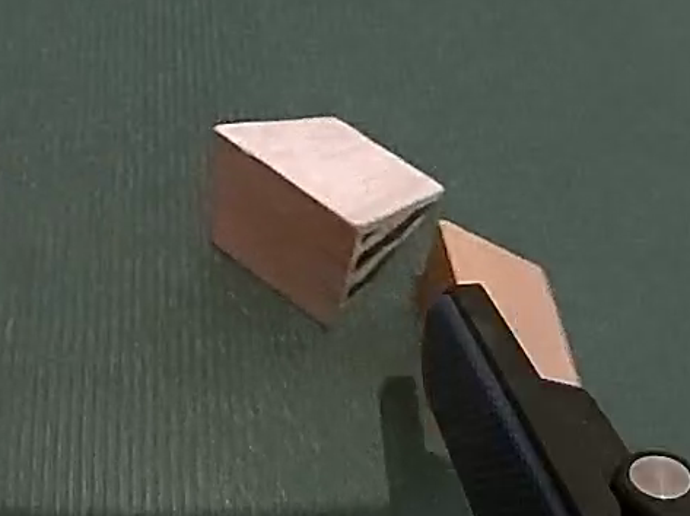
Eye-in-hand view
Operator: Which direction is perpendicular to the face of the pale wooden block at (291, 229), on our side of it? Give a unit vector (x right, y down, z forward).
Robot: x=-0.56, y=0.68, z=-0.47
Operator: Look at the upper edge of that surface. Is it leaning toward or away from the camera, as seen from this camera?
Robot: toward
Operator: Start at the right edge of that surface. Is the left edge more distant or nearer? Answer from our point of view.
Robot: more distant
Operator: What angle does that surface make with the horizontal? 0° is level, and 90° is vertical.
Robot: 89°
